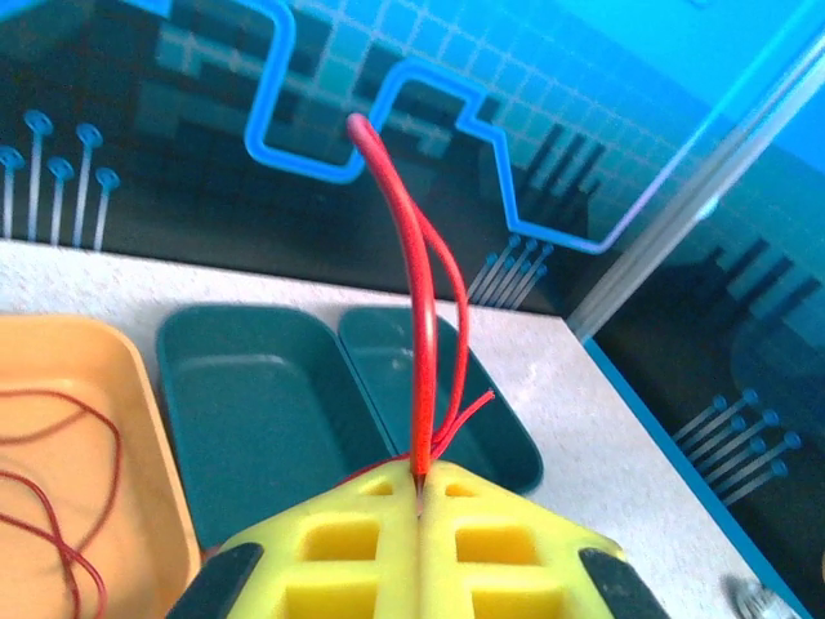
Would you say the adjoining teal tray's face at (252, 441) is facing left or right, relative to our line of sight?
right
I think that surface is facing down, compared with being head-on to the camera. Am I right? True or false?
false
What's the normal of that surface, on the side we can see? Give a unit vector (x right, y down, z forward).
(0.45, -0.71, -0.54)
